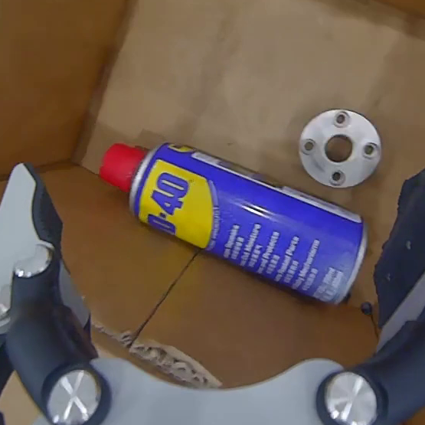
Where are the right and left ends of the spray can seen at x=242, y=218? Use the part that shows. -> x=359, y=268 and x=131, y=169
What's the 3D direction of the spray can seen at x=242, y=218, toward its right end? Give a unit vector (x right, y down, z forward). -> (0.90, 0.40, -0.17)
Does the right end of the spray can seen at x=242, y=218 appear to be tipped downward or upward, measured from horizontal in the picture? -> Downward.
